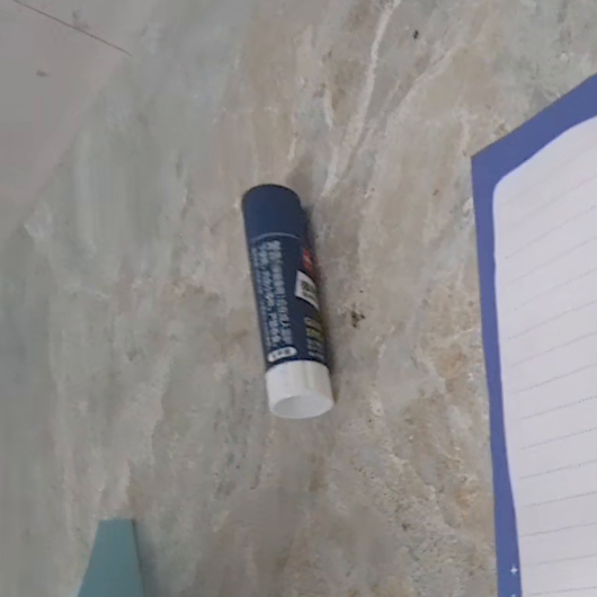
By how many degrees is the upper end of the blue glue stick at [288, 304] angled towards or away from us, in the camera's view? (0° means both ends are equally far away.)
away by 29°
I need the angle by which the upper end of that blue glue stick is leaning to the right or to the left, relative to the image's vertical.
left by 8°
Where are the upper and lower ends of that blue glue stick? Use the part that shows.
[271, 184] and [303, 419]
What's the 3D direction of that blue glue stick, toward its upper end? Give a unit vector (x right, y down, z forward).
x=-0.09, y=-0.87, z=0.49
